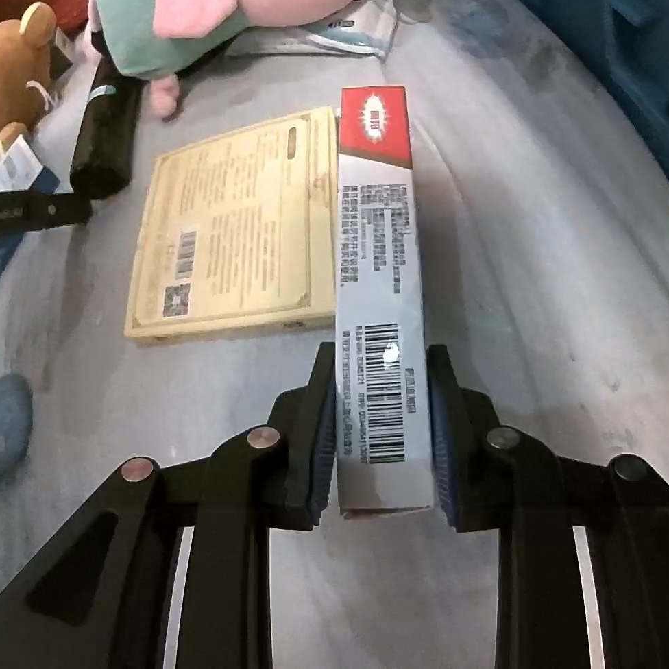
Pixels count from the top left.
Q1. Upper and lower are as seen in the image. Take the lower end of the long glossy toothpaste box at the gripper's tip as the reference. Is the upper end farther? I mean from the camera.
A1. Yes.

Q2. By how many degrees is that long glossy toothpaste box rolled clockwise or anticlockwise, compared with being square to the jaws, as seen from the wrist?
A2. Anticlockwise by 2°.

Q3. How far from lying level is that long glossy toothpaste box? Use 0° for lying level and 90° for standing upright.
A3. 3°.

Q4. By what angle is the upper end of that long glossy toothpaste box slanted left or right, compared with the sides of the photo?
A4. Left by 1°.

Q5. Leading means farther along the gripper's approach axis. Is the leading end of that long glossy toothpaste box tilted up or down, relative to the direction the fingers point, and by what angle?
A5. Up by 53°.

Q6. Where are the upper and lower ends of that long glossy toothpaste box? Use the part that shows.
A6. (375, 85) and (383, 515)

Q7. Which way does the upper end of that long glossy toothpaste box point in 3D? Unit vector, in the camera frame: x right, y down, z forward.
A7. x=0.01, y=-0.98, z=0.18

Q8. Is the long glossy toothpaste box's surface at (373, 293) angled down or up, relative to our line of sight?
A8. Up.

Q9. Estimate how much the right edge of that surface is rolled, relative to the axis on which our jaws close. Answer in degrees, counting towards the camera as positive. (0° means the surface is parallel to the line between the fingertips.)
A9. 3

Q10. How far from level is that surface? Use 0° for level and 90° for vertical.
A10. 9°.

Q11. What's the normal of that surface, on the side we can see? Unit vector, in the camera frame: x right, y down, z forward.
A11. x=-0.16, y=-0.18, z=-0.97

